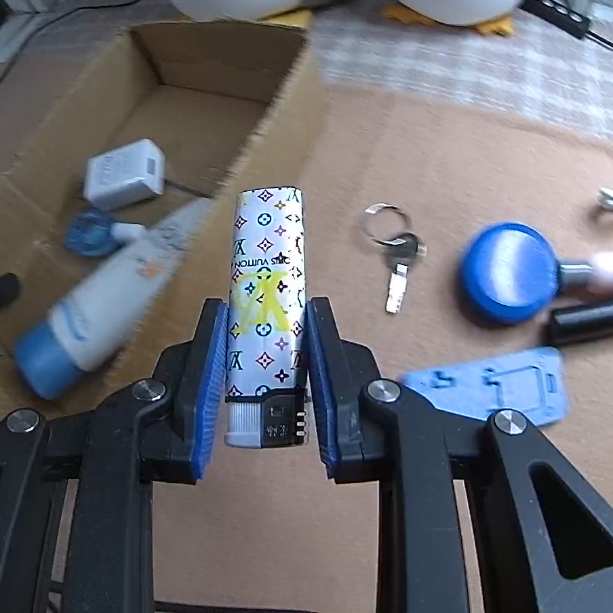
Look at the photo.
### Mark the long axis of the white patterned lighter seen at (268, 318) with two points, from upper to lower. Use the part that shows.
(271, 186) and (265, 448)

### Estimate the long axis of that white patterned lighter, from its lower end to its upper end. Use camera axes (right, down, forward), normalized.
[-0.02, -0.96, 0.29]

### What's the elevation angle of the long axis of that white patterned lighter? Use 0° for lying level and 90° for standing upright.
1°

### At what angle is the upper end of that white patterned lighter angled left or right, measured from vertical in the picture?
1° right

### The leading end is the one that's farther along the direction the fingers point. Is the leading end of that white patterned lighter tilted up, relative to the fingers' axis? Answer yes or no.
Yes

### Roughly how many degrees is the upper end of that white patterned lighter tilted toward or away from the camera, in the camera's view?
17° away

